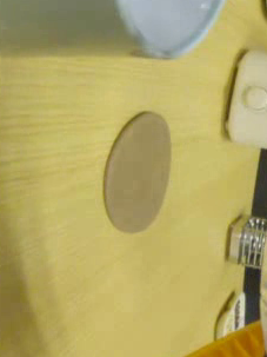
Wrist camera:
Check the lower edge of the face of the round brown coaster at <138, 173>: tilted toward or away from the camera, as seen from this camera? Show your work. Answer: Normal (right, down, forward): (0.85, 0.18, -0.50)
Result: Away from the camera.
